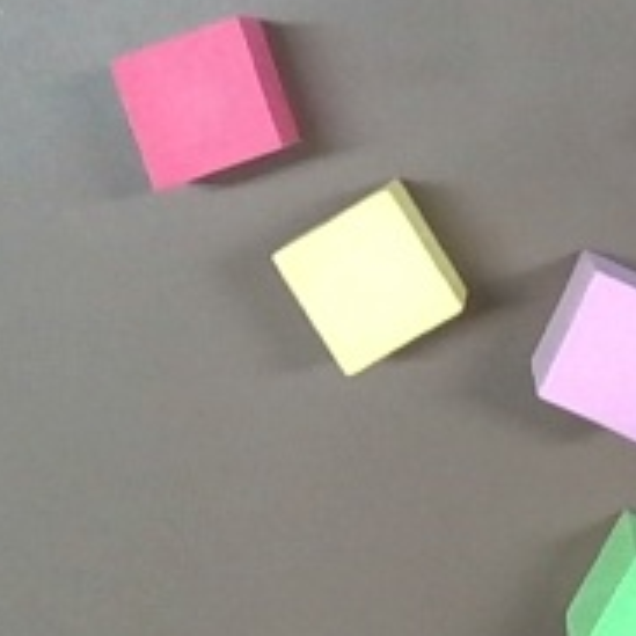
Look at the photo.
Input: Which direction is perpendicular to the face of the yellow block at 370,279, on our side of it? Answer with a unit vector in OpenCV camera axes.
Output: (-0.13, 0.17, -0.98)
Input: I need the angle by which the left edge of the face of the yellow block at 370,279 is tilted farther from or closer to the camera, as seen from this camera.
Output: farther by 5 degrees
